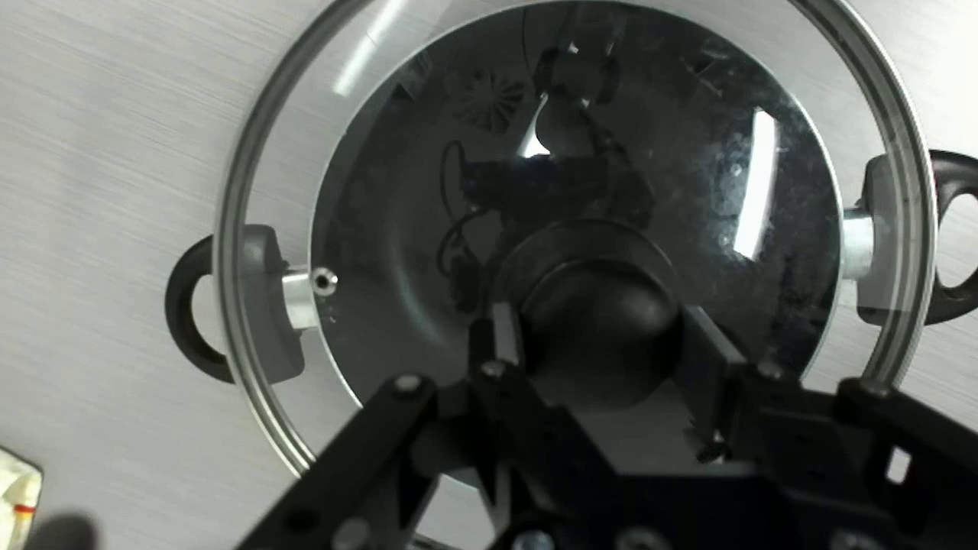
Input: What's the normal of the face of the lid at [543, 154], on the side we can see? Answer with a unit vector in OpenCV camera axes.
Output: x=-0.02, y=0.21, z=-0.98
